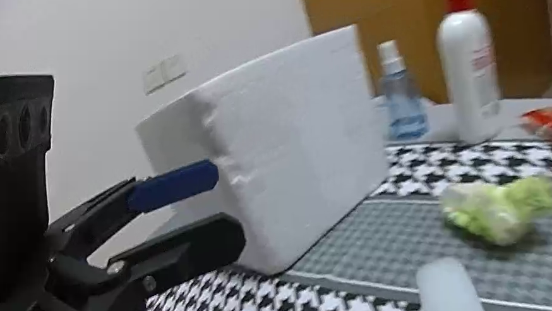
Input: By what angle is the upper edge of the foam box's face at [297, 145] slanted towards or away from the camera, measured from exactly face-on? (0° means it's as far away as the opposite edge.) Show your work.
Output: Normal (right, down, forward): (0.57, -0.02, -0.82)
Result: 2 degrees away from the camera
